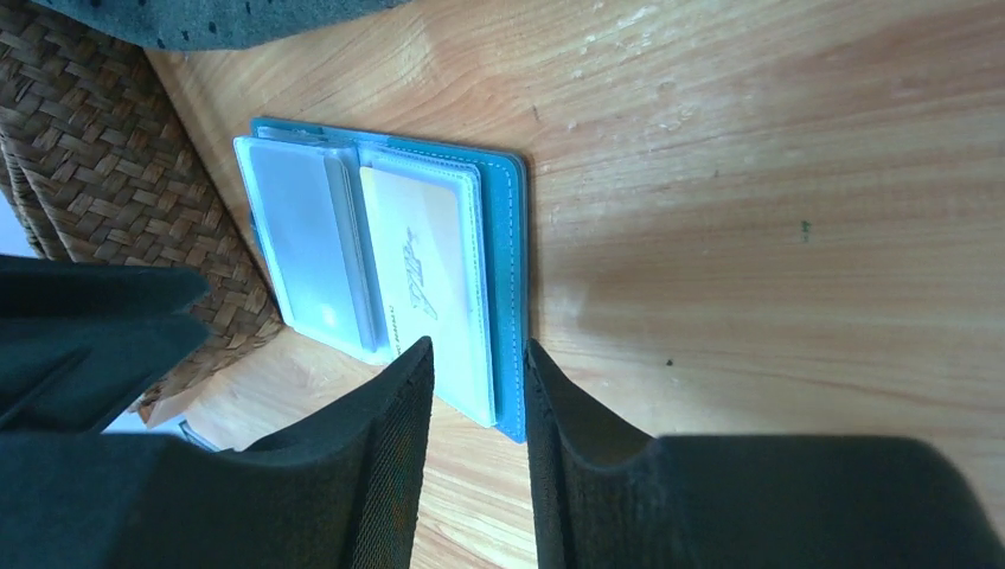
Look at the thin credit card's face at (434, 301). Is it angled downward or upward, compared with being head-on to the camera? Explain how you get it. Normal (right, down, forward): x=-0.61, y=0.42, z=-0.68
Result: Down
